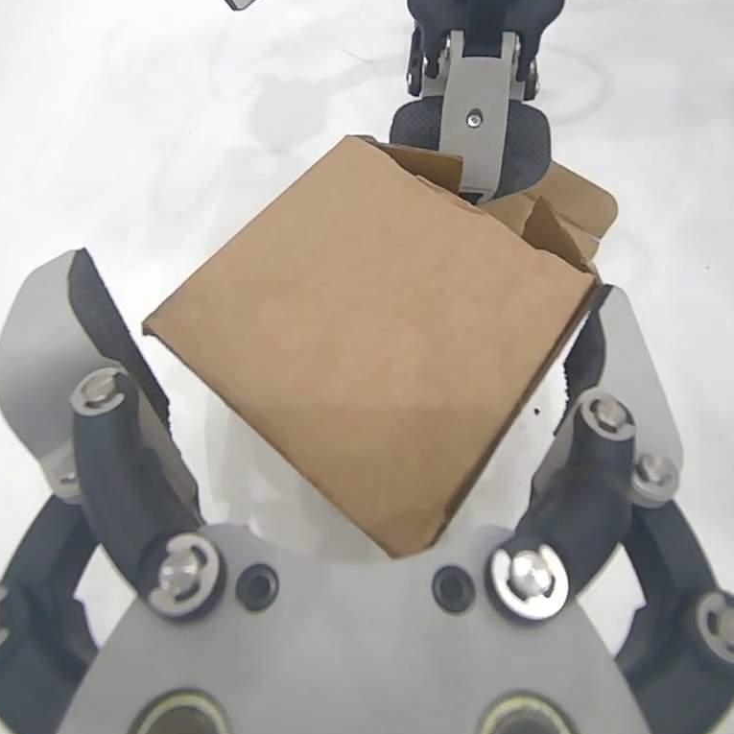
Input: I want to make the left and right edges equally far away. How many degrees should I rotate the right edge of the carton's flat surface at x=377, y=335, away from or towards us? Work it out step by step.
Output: Normal (right, down, forward): (-0.02, -0.31, -0.95)
Result: 0°
